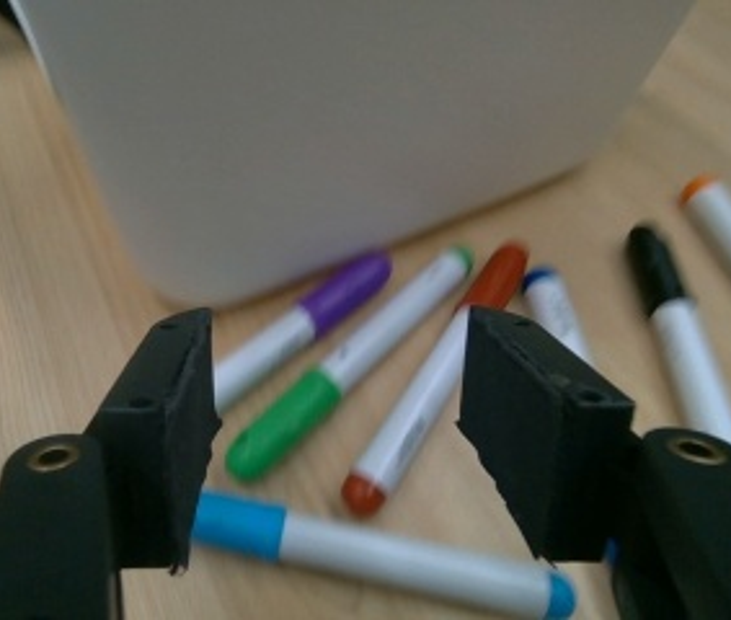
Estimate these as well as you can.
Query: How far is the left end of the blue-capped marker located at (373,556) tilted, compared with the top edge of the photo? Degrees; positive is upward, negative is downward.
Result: 12
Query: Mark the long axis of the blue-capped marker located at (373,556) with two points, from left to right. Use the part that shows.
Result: (196,518) and (574,599)
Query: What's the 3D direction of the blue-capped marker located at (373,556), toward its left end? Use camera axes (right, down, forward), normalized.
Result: [-0.98, -0.19, -0.07]
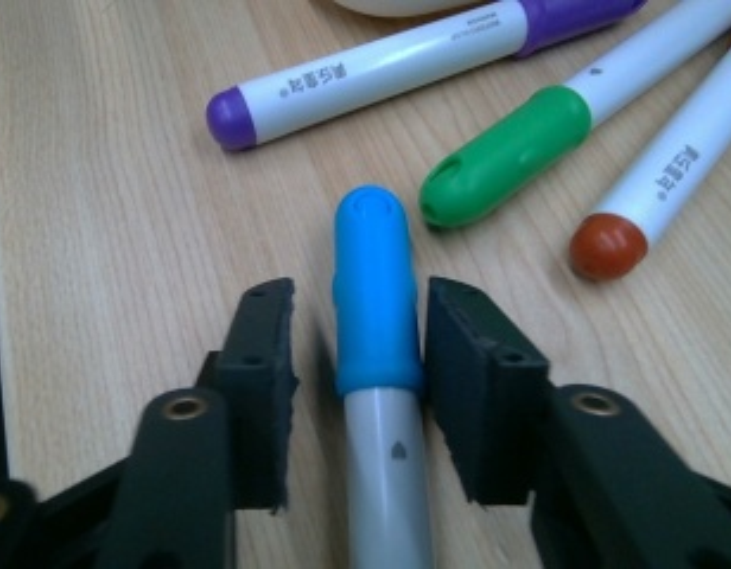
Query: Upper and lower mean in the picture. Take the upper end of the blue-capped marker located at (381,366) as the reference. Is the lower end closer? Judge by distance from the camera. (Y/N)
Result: Y
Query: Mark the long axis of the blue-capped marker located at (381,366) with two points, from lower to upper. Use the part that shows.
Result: (396,567) and (367,186)
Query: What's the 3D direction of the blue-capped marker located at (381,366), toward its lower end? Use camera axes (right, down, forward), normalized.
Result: [0.06, 0.91, -0.41]
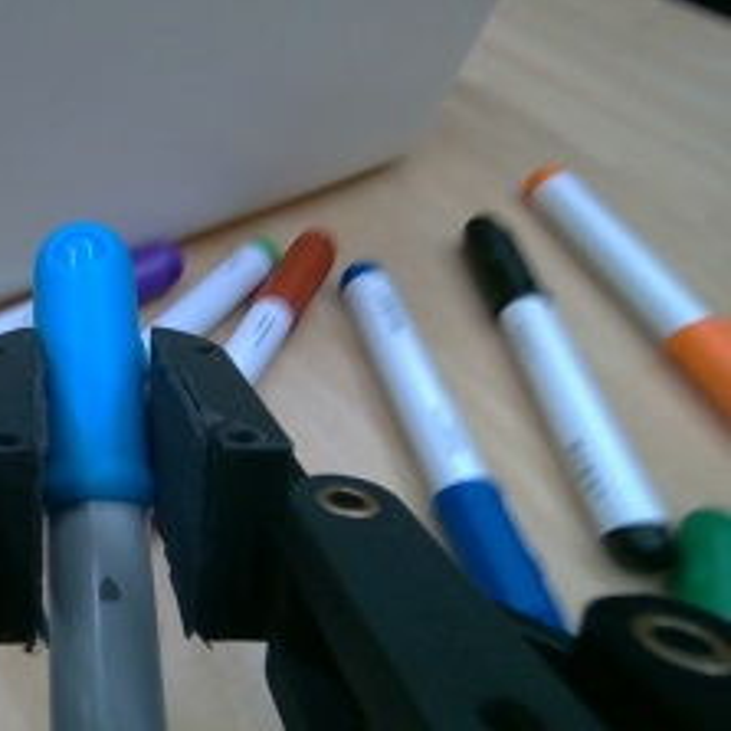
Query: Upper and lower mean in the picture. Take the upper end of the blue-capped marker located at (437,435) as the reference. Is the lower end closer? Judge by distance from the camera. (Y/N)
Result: Y
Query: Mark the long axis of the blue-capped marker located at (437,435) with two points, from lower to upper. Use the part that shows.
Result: (534,634) and (354,264)
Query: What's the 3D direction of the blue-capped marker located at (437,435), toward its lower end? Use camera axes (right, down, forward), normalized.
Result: [0.30, 0.76, -0.58]
